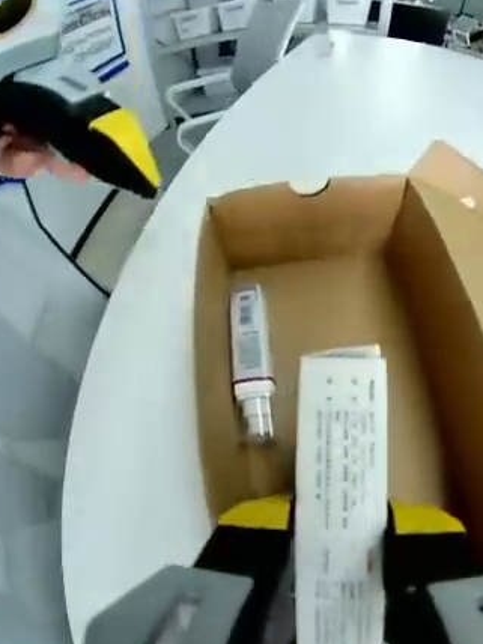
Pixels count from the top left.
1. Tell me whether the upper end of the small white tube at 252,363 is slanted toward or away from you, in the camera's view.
Away.
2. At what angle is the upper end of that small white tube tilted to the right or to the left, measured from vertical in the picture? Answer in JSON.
{"direction": "left", "degrees": 6}
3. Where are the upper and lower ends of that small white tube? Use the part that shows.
246,284 and 261,440
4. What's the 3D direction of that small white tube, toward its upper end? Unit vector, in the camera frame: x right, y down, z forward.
[-0.06, -0.90, 0.44]
